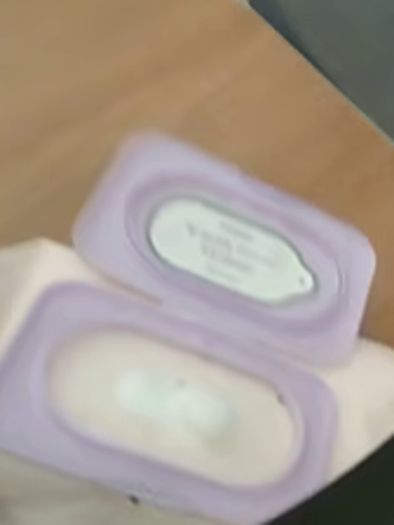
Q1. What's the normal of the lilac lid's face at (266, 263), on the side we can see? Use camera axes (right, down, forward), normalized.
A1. x=0.30, y=-0.47, z=-0.83

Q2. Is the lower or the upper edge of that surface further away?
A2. upper

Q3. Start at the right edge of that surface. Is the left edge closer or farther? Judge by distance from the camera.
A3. closer

